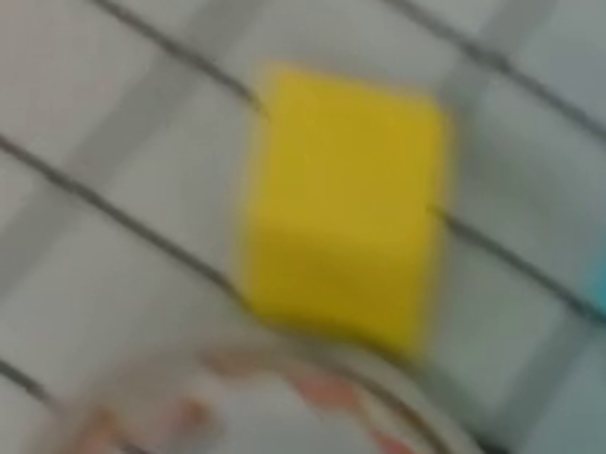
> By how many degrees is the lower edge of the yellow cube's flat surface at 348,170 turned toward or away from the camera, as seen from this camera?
35 degrees toward the camera
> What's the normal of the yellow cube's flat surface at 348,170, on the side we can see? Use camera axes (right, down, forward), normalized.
x=0.03, y=-0.54, z=-0.84
